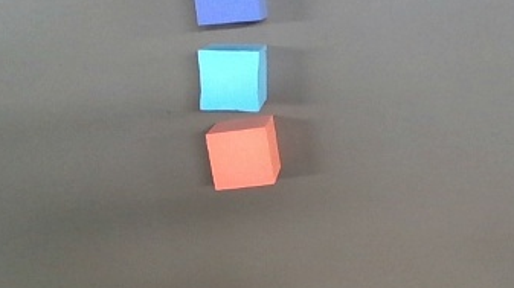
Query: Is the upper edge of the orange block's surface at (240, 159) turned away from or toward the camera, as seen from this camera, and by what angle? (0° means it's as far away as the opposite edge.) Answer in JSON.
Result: {"direction": "toward", "degrees": 16}
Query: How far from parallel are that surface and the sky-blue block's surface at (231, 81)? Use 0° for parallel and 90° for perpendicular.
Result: 4 degrees
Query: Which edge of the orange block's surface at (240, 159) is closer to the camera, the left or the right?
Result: right
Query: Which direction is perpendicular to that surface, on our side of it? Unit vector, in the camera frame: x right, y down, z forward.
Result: [-0.15, 0.24, -0.96]
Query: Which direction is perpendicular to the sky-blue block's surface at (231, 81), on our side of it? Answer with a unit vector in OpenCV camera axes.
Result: [-0.15, 0.30, -0.94]
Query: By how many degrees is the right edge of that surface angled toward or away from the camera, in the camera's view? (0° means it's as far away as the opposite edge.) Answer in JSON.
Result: {"direction": "toward", "degrees": 11}
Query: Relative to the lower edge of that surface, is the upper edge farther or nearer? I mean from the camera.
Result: nearer
